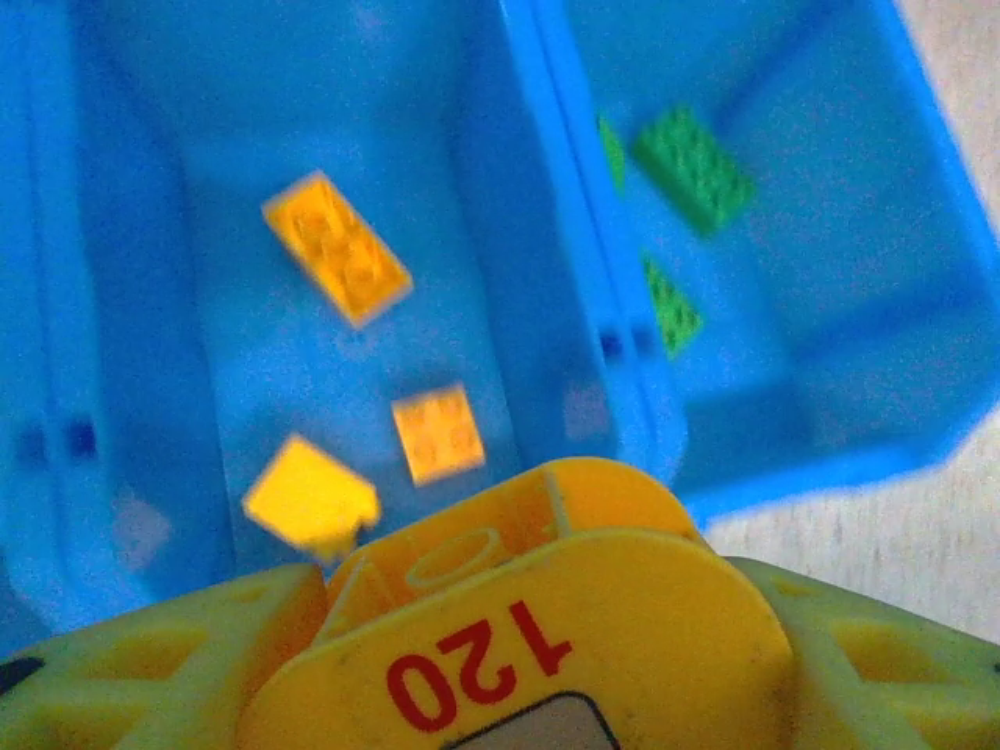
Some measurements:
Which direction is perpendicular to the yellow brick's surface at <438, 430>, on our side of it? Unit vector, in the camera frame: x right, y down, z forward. x=0.18, y=-0.21, z=-0.96
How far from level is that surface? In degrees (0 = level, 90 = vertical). 2 degrees
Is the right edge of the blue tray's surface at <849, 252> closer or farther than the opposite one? closer
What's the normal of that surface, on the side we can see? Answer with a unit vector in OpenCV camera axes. x=-0.96, y=0.12, z=-0.25
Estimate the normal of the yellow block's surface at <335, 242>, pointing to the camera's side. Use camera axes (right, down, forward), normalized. x=0.24, y=-0.18, z=-0.95
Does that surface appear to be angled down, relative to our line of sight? nope
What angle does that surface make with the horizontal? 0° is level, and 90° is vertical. 4 degrees
